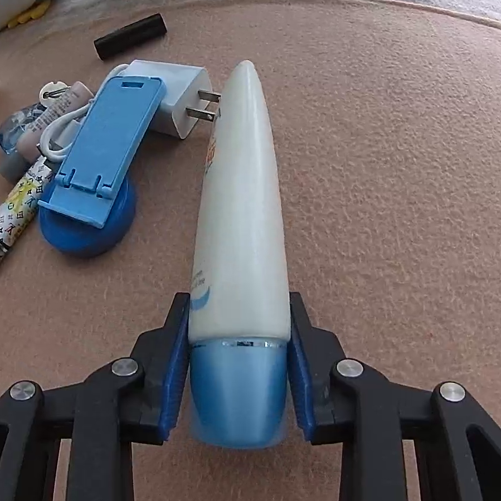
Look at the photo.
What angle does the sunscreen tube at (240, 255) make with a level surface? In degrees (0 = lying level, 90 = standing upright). 4 degrees
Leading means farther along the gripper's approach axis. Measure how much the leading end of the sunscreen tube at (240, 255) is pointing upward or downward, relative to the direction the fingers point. 44 degrees up
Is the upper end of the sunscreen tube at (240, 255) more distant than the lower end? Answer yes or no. yes
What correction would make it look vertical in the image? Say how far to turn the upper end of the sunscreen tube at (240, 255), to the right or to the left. turn it 1 degree left
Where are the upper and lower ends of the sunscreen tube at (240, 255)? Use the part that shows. (243, 60) and (237, 448)
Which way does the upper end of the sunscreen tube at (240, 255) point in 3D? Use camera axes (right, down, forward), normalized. x=0.00, y=-0.90, z=0.43
